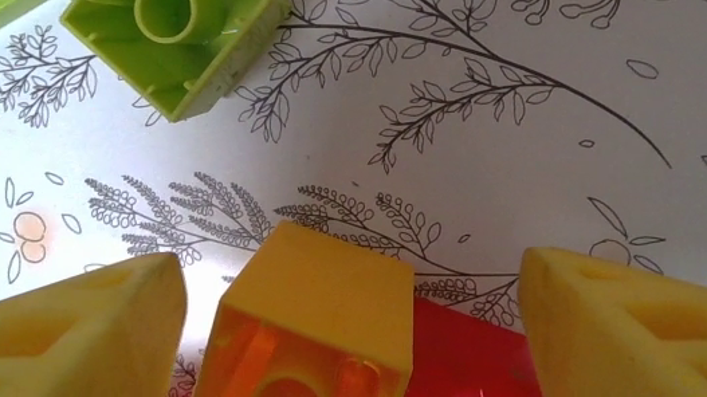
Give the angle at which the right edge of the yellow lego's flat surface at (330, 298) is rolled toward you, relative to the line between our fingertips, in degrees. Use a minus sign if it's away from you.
-16

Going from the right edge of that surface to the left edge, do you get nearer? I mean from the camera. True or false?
true

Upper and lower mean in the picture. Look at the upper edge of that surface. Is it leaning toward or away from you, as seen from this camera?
away

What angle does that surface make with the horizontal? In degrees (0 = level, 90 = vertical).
87°

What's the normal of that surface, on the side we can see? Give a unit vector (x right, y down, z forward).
(0.26, -0.93, -0.26)

